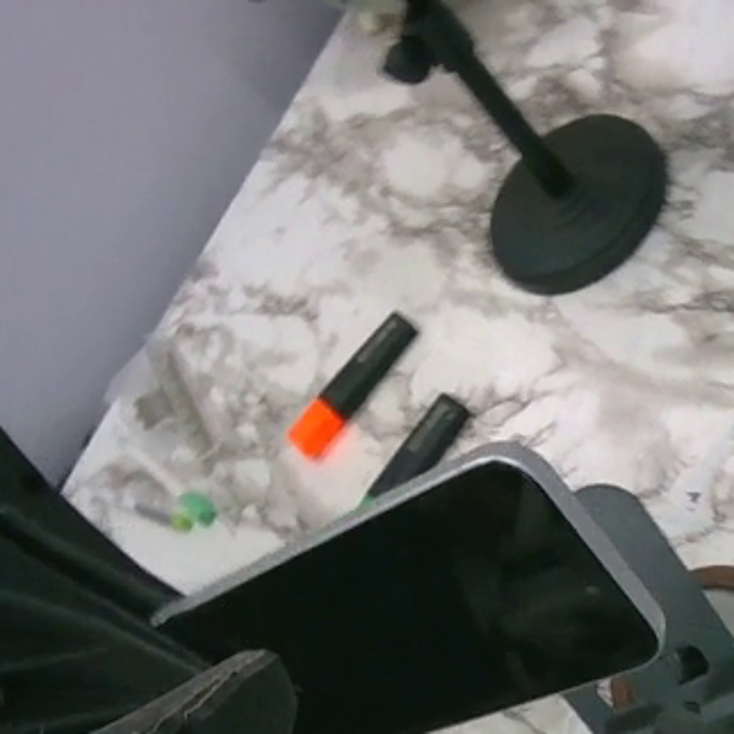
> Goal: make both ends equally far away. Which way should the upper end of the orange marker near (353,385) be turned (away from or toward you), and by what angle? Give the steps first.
Ends: upper (407,320); lower (298,450)
Axis, lower to upper (right, down, forward): [0.65, -0.76, -0.05]
Result: turn it 4 deg away from me
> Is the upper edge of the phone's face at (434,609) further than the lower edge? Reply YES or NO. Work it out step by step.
Normal (right, down, forward): [-0.34, 0.46, -0.82]
Result: NO
